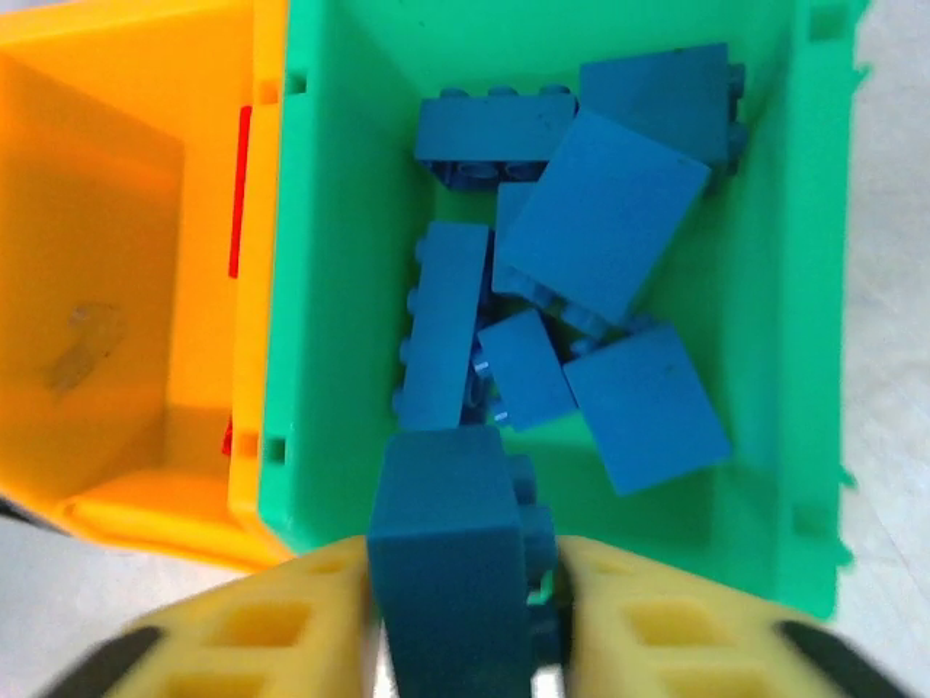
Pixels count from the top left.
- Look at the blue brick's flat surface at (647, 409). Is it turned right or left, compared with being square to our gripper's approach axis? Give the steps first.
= Normal (right, down, forward): x=-0.32, y=-0.04, z=-0.95
Fingers: x=-0.01, y=-0.44, z=0.90
Result: Left
